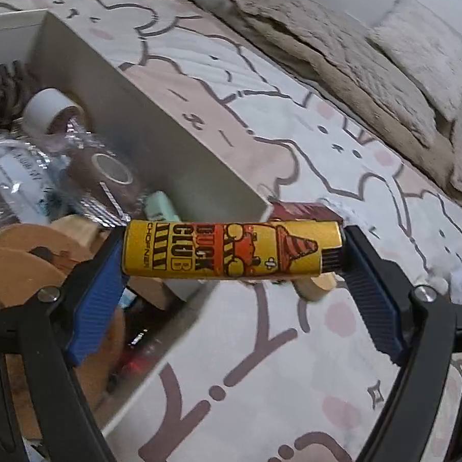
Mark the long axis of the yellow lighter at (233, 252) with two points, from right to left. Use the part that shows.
(345, 245) and (121, 251)
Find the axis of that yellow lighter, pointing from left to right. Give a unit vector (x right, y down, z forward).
[1.00, -0.02, 0.03]
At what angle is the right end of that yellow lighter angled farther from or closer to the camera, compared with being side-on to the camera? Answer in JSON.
{"direction": "farther", "degrees": 2}
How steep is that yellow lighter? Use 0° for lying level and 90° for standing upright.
24°
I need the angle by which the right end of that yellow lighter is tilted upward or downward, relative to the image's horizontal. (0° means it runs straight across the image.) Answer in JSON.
{"direction": "up", "degrees": 2}
